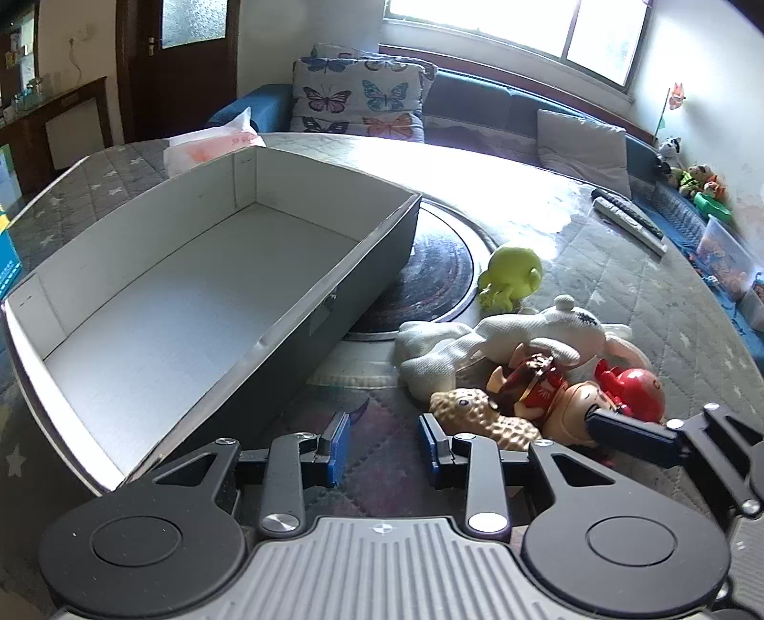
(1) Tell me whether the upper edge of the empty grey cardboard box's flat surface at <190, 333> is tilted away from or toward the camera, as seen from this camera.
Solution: away
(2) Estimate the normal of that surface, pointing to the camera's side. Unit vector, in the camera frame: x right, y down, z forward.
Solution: (0.15, -0.69, -0.71)
